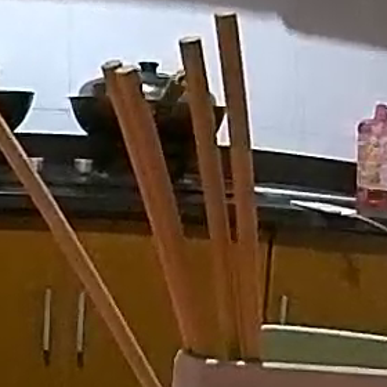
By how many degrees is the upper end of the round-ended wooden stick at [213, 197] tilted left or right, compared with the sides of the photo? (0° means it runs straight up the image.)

7° left.

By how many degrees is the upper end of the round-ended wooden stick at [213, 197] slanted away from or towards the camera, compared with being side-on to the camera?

24° towards the camera.

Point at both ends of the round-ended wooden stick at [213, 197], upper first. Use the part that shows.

[190, 38] and [230, 358]

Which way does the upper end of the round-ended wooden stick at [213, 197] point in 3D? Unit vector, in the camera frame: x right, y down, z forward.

(-0.11, -0.92, -0.38)

